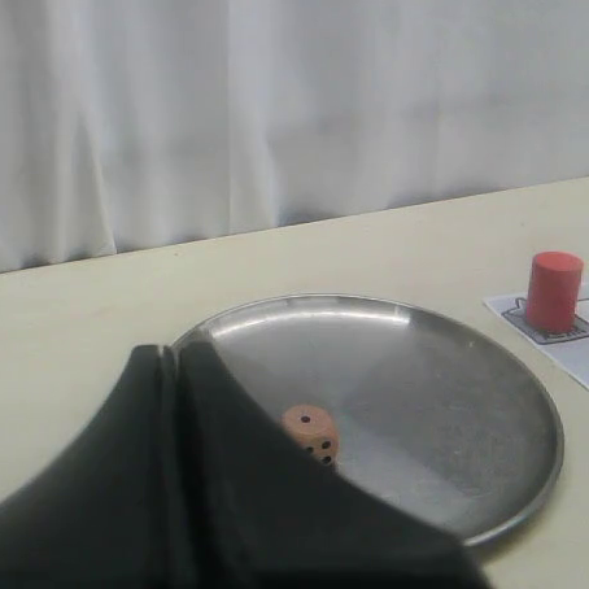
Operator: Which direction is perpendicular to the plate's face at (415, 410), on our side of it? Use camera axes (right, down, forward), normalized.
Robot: (0.00, -0.87, -0.49)
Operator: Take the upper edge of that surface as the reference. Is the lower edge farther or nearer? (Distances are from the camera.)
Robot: Nearer.
